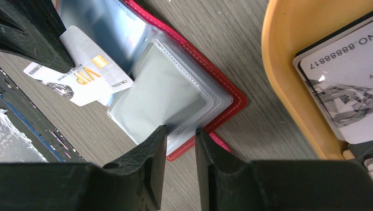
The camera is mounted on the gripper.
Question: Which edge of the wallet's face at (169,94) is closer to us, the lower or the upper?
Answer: the upper edge

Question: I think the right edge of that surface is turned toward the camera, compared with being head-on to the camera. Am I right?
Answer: yep

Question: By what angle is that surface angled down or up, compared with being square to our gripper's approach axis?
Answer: 23° up

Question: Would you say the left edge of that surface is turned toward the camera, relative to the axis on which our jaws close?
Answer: nope

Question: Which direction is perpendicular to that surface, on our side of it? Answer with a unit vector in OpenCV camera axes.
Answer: (-0.42, 0.40, -0.81)

